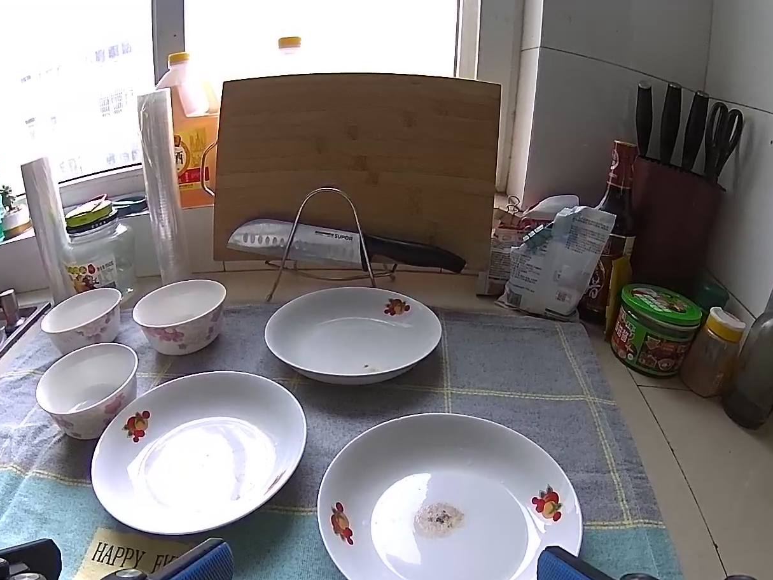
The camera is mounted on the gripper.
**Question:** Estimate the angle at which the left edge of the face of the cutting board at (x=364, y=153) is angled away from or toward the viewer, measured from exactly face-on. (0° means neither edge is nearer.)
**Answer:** Away by 5 degrees.

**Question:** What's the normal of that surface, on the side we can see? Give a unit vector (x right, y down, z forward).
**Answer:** x=-0.04, y=0.13, z=-0.99

